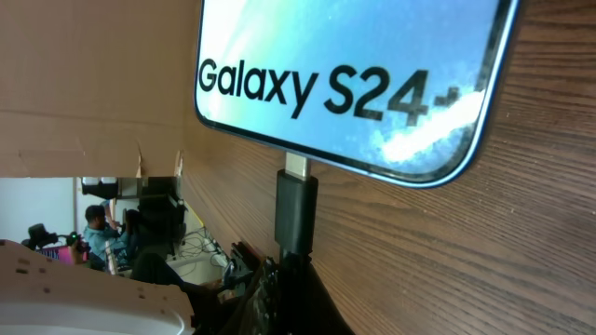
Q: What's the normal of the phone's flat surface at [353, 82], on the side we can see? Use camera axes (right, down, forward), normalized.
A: (-0.62, 0.06, -0.78)
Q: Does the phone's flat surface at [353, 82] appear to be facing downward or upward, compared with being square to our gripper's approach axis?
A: up
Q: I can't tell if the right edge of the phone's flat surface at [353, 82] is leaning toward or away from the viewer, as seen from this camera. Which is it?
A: toward
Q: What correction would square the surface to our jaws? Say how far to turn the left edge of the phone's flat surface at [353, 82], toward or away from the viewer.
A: turn it toward the viewer by 39°
